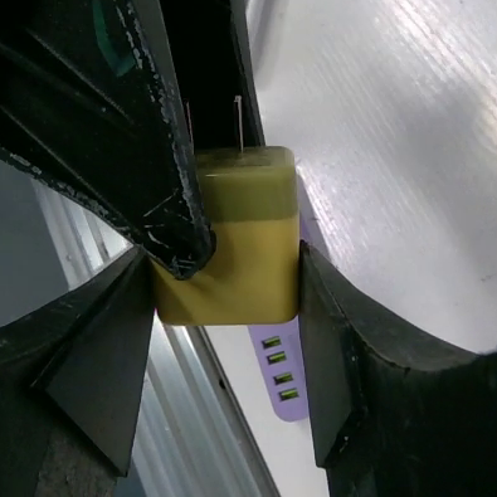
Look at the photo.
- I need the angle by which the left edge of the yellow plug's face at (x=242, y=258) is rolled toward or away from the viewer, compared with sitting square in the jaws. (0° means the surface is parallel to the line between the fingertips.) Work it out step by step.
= Normal (right, down, forward): x=0.01, y=0.36, z=-0.93
Line between the fingertips: x=1.00, y=0.00, z=0.00
Result: Toward by 1°
